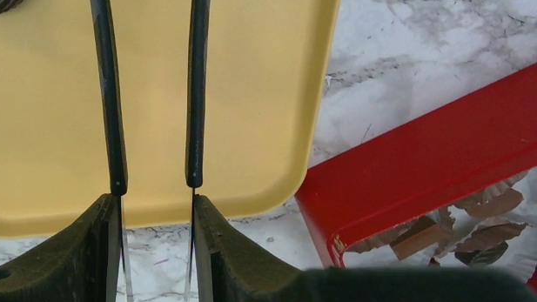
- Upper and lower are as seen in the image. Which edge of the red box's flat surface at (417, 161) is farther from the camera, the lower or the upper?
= Upper
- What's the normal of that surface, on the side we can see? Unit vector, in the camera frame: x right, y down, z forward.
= (-0.31, -0.72, -0.63)
